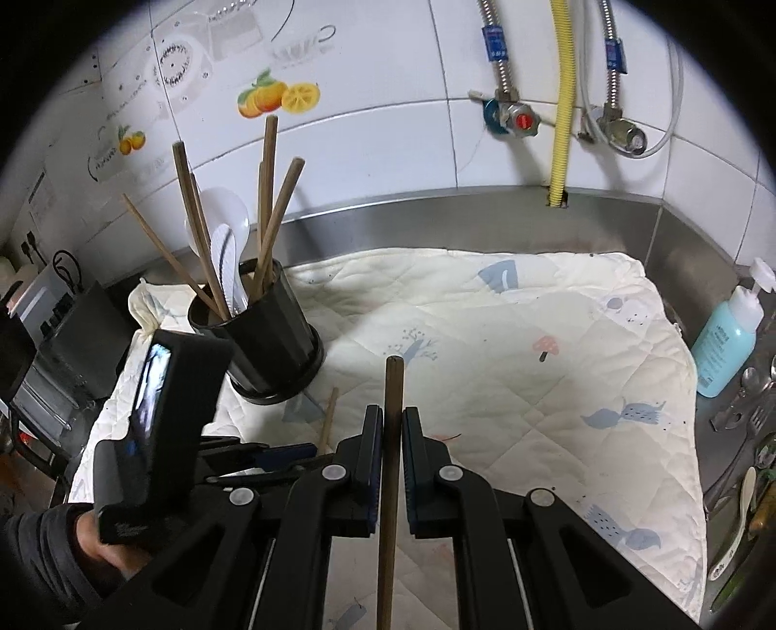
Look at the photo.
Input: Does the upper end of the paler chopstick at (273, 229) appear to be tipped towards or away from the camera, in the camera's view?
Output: Towards the camera.
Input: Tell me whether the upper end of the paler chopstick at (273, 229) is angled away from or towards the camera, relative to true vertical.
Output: Towards the camera.
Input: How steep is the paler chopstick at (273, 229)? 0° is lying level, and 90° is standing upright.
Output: 51°.
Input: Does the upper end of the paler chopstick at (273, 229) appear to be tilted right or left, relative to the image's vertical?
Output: Right.
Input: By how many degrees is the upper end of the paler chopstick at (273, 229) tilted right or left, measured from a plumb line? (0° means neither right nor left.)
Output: 35° right.
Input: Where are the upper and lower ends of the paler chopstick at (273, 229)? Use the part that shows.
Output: (299, 157) and (252, 303)
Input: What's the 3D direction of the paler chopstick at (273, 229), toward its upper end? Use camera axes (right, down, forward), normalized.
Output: [0.47, -0.64, -0.60]
